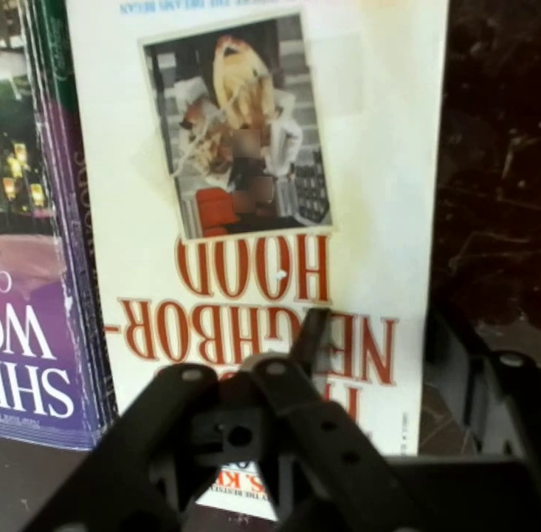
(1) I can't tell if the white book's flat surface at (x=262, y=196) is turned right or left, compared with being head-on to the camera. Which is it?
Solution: left
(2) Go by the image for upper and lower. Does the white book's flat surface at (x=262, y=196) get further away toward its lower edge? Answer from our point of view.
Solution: yes
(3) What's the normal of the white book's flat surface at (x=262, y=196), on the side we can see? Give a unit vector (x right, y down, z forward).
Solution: (-0.28, 0.30, -0.91)
